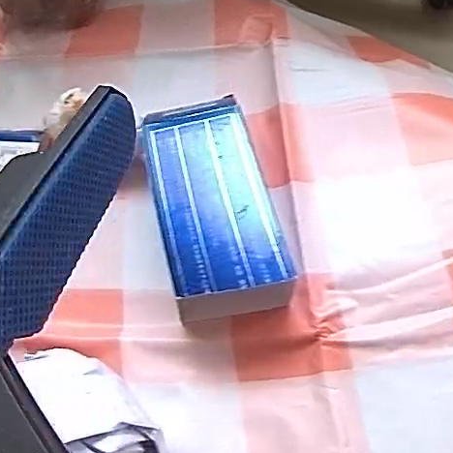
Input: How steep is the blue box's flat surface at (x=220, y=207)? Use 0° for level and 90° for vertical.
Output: 2 degrees
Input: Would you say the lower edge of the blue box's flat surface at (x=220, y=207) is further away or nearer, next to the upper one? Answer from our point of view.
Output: nearer
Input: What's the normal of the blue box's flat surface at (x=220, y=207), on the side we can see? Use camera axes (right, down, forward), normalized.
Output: (-0.19, -0.46, -0.87)
